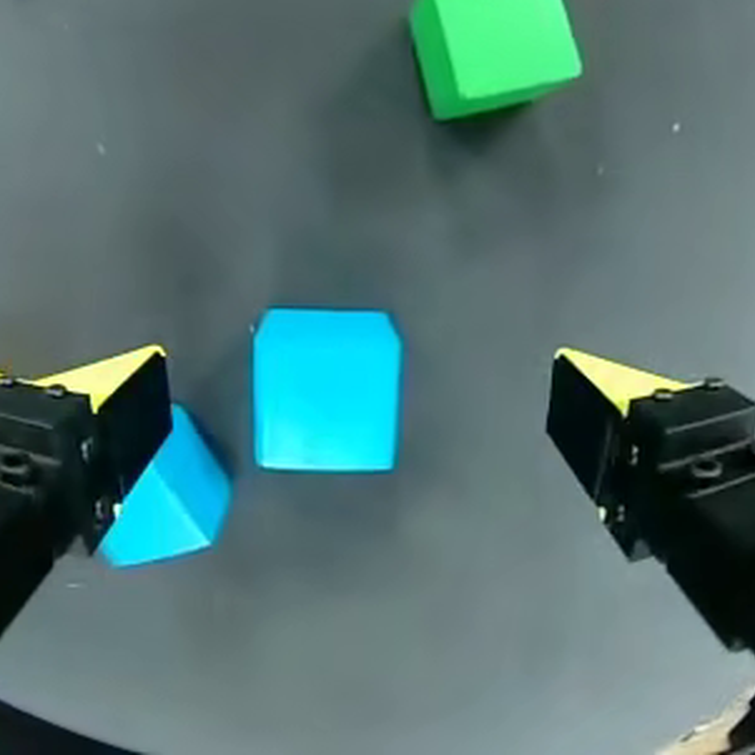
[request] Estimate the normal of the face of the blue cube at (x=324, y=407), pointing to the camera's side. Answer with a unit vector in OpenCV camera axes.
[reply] x=0.11, y=0.29, z=-0.95
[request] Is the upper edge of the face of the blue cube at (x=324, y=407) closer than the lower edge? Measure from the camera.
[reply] yes
